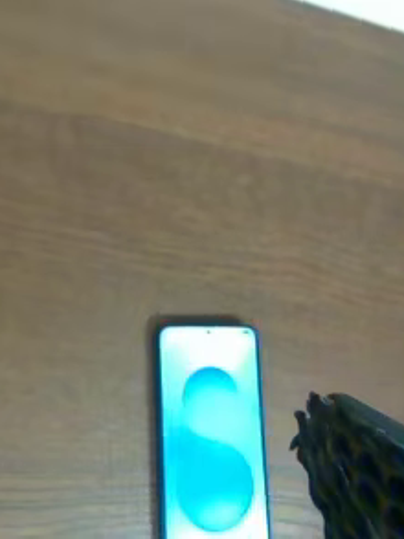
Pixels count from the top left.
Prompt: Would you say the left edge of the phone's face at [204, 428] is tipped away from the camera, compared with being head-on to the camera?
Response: no

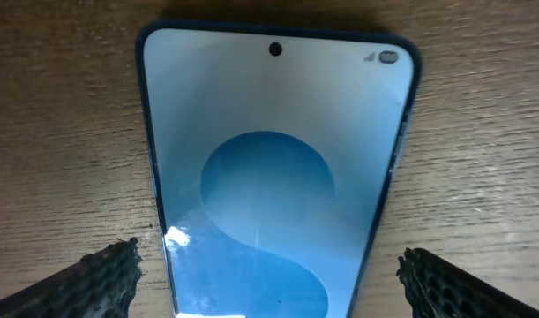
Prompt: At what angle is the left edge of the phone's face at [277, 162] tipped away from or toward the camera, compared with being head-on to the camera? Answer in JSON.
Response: {"direction": "away", "degrees": 4}

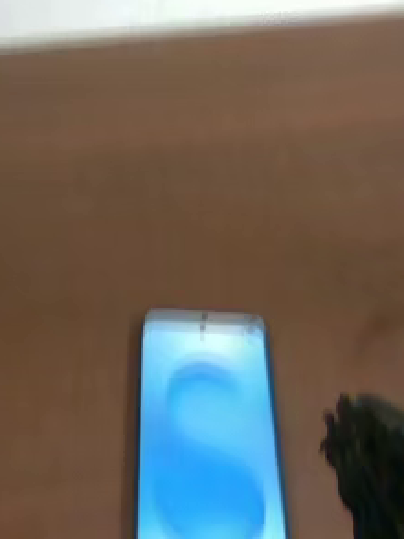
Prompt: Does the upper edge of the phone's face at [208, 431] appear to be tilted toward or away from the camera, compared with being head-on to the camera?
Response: away

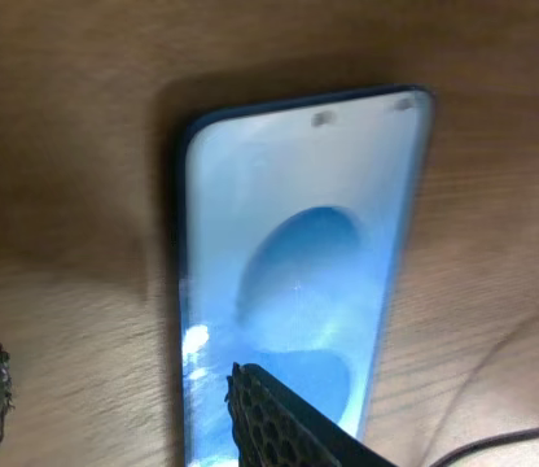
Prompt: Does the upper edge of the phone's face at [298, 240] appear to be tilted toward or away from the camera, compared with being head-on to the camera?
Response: toward

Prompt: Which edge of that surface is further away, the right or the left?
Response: right

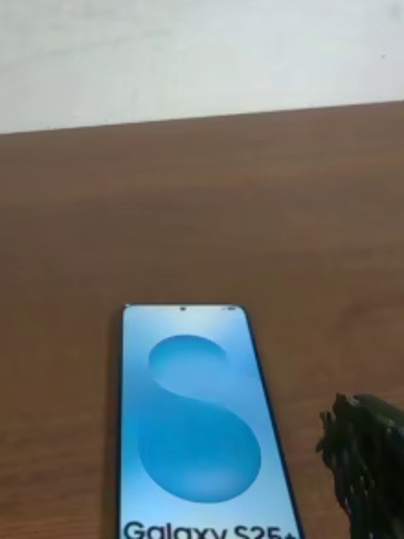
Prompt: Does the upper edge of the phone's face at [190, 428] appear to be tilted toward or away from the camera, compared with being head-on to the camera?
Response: away

